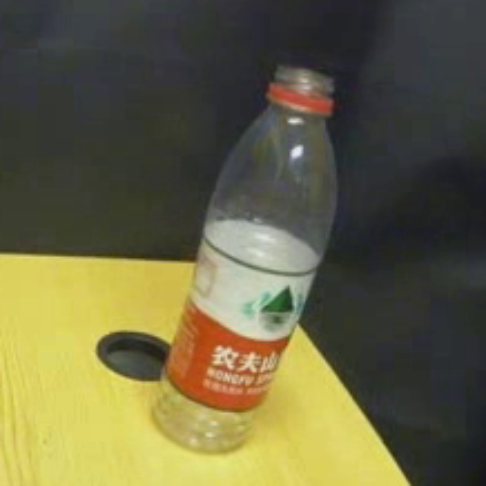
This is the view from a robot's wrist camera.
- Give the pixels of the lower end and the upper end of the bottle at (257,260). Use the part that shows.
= (184,445) and (308,70)
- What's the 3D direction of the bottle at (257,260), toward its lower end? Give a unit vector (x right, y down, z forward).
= x=-0.29, y=0.94, z=0.18
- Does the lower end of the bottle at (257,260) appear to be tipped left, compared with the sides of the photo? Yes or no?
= yes
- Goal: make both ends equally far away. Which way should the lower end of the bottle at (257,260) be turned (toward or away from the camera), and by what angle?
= turn it toward the camera by 12 degrees
